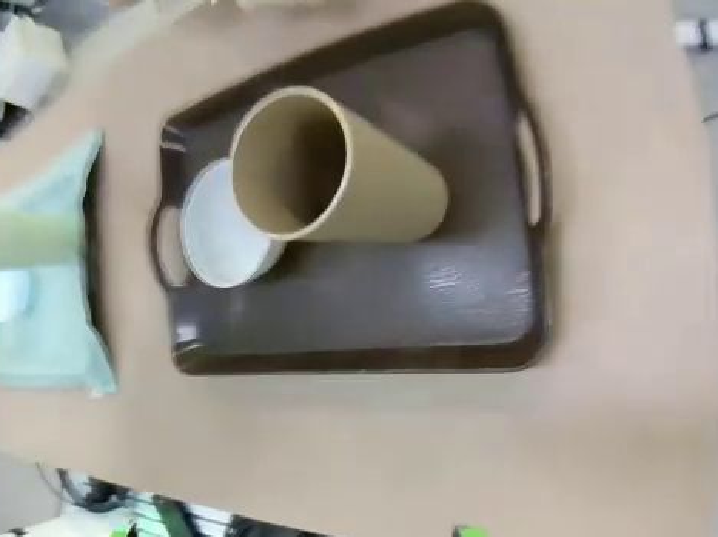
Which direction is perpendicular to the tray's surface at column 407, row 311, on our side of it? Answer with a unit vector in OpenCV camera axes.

x=-0.52, y=-0.05, z=-0.85

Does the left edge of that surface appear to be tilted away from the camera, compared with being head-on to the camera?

yes

